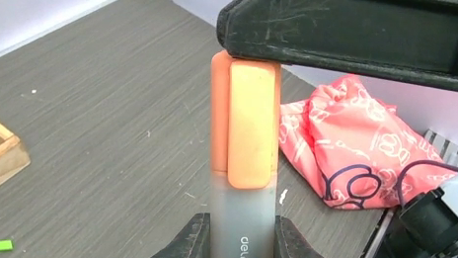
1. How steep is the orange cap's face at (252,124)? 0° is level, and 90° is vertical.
47 degrees
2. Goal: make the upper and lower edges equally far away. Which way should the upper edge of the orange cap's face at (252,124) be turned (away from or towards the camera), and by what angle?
turn it 4 degrees away from the camera
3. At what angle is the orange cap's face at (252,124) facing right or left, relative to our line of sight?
12 degrees right
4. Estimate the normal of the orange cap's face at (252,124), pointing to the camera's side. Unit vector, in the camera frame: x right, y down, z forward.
[0.15, 0.08, -0.99]
